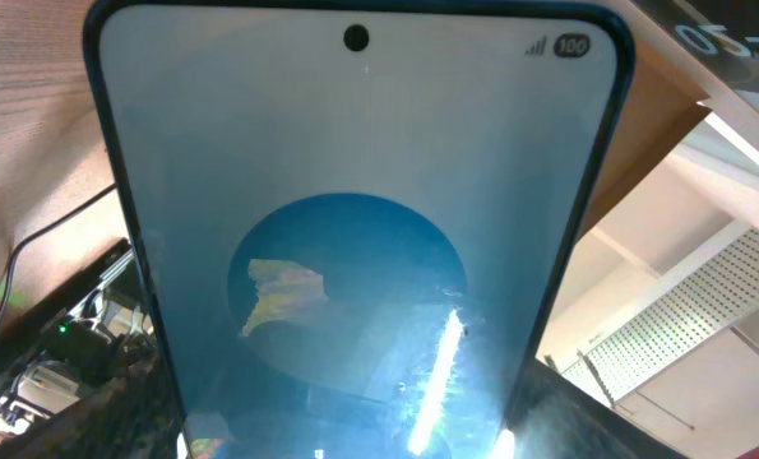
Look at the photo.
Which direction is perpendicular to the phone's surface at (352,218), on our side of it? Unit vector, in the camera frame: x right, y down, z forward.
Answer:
[0.04, 0.44, -0.90]
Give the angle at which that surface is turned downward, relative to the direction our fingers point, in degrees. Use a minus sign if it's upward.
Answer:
0
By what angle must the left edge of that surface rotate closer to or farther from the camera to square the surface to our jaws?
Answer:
turn it closer to the camera by 1°
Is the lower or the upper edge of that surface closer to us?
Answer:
the upper edge
